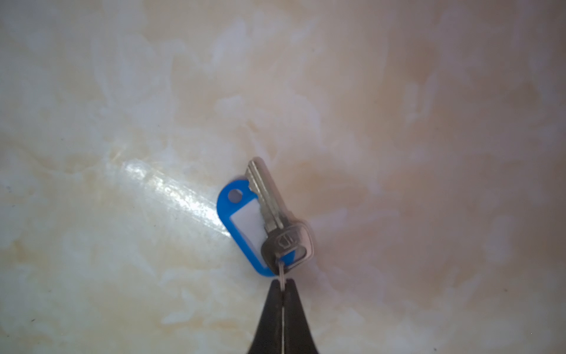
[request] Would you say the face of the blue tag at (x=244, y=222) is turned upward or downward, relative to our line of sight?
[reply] Downward.
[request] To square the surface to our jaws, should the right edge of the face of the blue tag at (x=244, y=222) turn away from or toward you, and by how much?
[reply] 0°.
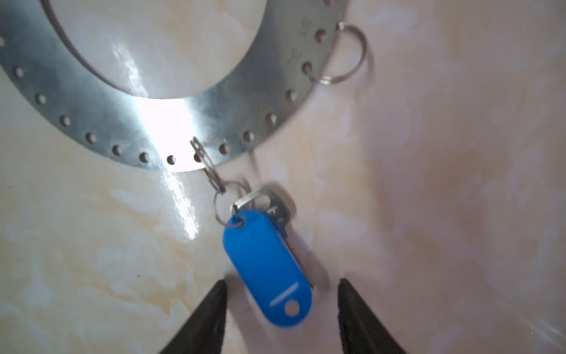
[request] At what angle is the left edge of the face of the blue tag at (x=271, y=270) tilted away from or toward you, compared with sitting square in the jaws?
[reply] Toward me by 1°.
